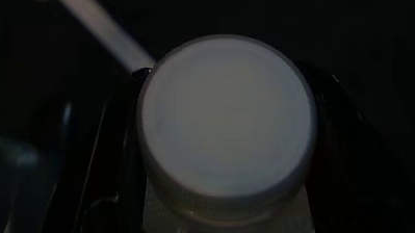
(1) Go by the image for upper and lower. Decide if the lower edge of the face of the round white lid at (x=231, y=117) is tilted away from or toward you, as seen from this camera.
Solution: toward
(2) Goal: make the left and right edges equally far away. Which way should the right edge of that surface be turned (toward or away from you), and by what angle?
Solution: turn it 5 degrees toward me
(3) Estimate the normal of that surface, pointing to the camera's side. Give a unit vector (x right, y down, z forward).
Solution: x=0.04, y=-0.35, z=-0.94
